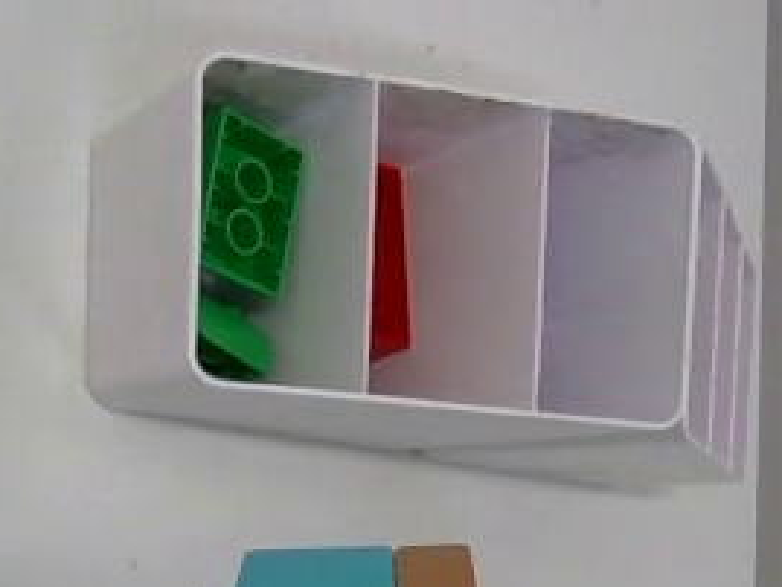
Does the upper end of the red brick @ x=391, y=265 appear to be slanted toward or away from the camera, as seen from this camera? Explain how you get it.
Ends: upper x=391, y=164; lower x=391, y=362
Axis, lower to upper (right, down, forward): x=0.00, y=-0.95, z=0.31
Result: away
